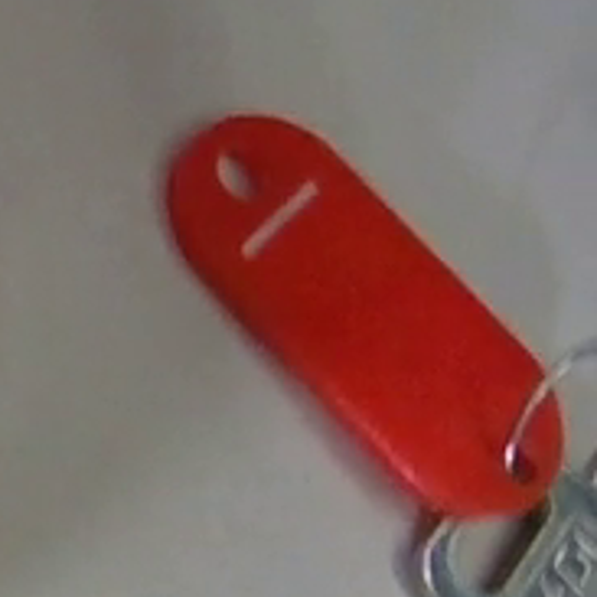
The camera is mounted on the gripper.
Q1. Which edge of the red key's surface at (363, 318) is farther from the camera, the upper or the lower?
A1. Upper.

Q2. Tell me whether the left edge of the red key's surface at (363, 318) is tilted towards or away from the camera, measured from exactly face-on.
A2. Towards.

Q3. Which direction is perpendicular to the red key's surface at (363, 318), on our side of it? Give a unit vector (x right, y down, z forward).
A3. [0.59, -0.33, -0.73]

